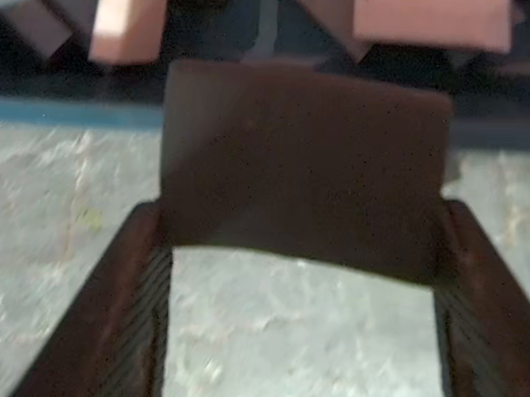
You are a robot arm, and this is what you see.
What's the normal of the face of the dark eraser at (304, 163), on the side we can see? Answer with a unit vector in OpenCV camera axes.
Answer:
x=-0.19, y=0.34, z=-0.92
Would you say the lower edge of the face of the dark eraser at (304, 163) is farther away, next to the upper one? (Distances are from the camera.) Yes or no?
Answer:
Yes
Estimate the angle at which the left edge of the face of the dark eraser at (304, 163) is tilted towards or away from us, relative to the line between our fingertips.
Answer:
Away from us by 7 deg
